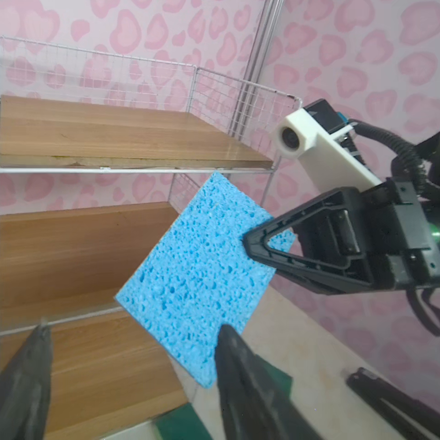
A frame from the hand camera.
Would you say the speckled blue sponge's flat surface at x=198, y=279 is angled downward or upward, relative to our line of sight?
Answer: up
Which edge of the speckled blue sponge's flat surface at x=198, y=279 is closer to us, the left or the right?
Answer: left
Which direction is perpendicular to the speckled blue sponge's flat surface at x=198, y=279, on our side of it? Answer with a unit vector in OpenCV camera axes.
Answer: [0.40, -0.34, -0.85]
